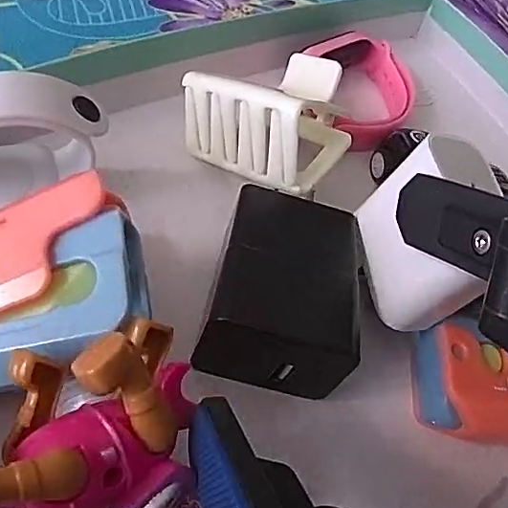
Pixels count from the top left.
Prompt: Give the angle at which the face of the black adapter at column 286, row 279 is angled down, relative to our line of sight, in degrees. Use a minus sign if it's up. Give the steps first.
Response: Normal (right, down, forward): (0.26, -0.57, -0.78)
Result: -34

